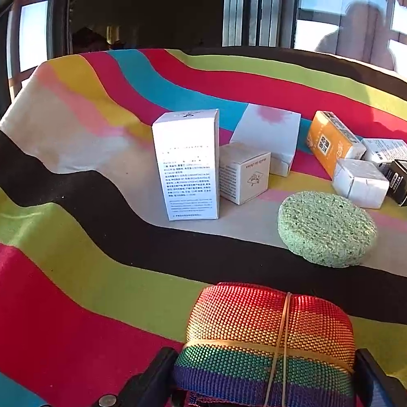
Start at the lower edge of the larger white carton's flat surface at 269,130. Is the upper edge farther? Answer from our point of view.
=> Yes.
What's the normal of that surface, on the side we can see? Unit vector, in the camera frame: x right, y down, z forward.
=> x=-0.08, y=-0.60, z=-0.79
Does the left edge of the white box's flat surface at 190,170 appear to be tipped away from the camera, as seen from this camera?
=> Yes.
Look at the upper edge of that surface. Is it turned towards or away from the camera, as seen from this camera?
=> Towards the camera.
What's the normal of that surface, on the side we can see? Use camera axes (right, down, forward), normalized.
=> x=-0.09, y=0.55, z=-0.83
